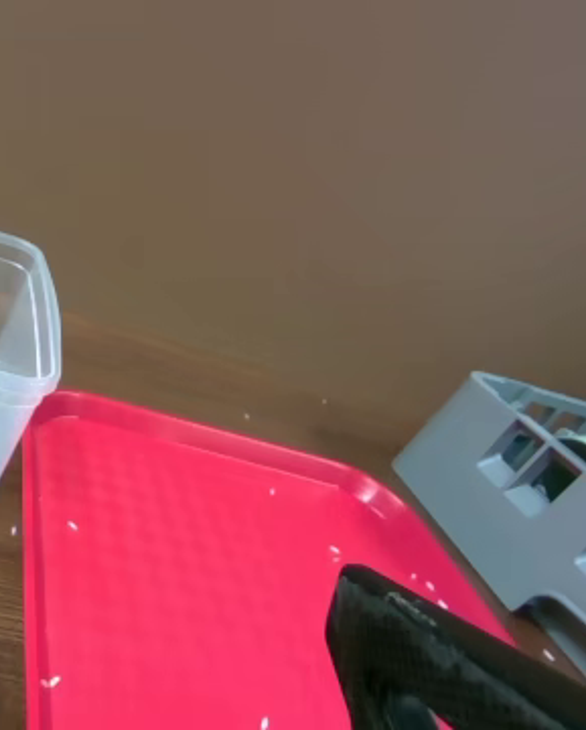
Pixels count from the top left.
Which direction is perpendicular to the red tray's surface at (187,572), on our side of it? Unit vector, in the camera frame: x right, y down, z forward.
x=0.46, y=-0.82, z=-0.33

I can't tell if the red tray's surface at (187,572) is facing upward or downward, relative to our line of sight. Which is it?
Up.

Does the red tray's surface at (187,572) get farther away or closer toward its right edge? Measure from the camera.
Farther away.

